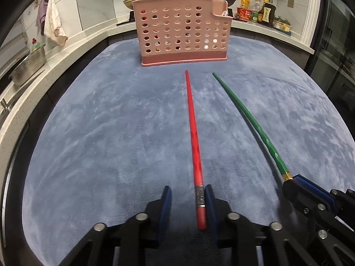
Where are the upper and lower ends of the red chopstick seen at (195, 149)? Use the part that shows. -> (186, 70) and (202, 230)
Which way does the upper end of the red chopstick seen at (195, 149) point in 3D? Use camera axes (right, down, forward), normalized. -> [-0.02, -0.80, 0.61]
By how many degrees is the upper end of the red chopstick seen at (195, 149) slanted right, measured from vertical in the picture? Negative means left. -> -6
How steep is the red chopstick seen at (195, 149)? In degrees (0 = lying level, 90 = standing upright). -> 0°
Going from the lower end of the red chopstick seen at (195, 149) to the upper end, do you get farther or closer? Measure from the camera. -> farther
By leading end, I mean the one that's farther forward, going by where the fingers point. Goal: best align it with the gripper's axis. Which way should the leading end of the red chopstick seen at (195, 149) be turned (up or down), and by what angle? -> turn it down by 45°
